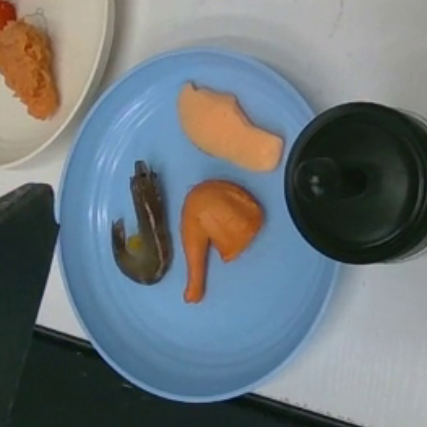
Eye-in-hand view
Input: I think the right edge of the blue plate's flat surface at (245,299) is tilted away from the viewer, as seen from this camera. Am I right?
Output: No.
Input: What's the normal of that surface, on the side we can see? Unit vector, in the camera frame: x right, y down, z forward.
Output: x=-0.55, y=0.01, z=-0.83
